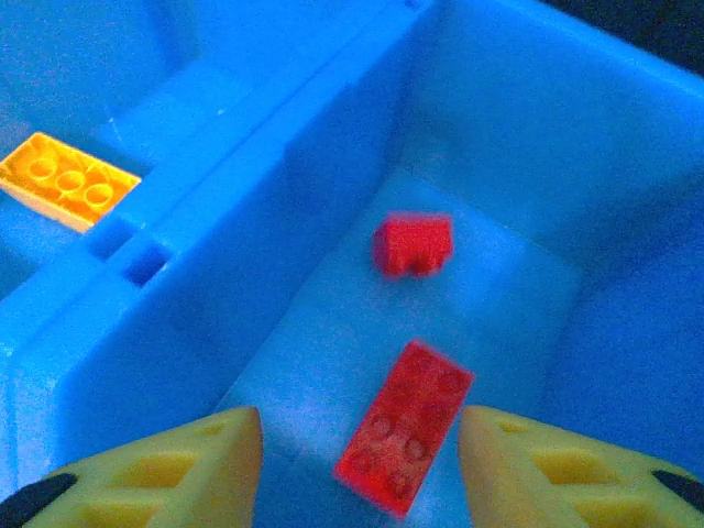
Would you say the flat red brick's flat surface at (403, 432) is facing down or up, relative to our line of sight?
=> up
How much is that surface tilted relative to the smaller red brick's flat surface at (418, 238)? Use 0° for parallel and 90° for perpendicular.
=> 8 degrees
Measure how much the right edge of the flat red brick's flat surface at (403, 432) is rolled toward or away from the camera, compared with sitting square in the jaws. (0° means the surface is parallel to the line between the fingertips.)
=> away from the camera by 5 degrees
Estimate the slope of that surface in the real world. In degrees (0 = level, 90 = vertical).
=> 4 degrees
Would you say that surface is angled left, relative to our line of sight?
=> no
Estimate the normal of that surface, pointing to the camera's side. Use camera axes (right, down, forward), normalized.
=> x=0.07, y=-0.49, z=-0.87
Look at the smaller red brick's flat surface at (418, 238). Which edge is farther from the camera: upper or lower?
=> the upper edge
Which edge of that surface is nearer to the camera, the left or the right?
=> the left edge
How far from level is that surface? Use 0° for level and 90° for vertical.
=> 5 degrees
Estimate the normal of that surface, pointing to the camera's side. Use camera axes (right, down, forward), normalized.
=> x=0.13, y=-0.37, z=-0.92
